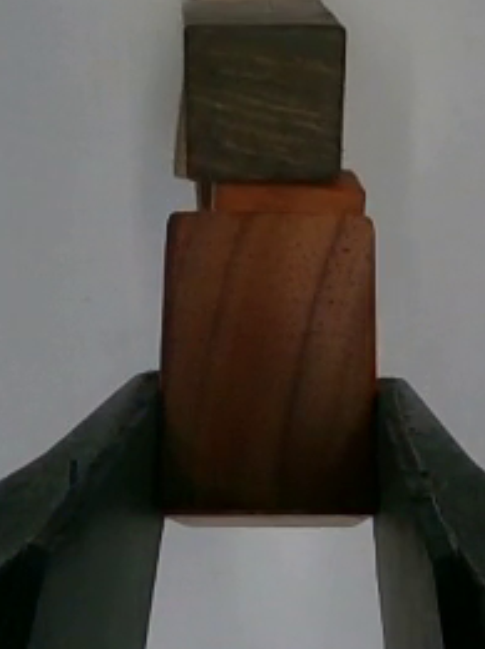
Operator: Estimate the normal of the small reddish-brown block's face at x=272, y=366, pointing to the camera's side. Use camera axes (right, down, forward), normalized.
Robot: x=-0.03, y=-0.08, z=-1.00
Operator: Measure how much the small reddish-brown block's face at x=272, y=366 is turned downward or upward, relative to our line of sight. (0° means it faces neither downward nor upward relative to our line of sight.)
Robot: 2 deg upward
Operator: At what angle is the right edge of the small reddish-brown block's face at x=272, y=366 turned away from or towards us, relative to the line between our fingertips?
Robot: 2 deg away from us
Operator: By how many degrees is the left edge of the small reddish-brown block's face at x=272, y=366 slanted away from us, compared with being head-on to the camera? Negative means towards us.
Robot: 0
